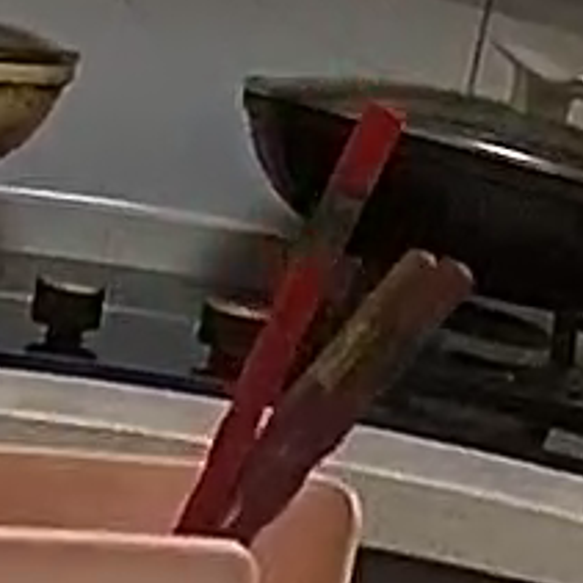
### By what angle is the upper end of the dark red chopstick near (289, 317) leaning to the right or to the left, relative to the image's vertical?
right by 24 deg

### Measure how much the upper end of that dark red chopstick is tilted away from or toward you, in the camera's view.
toward by 1 deg

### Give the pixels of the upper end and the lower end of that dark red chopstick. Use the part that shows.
(386, 104) and (192, 535)

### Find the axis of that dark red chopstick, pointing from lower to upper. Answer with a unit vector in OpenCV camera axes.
[0.39, -0.92, 0.00]

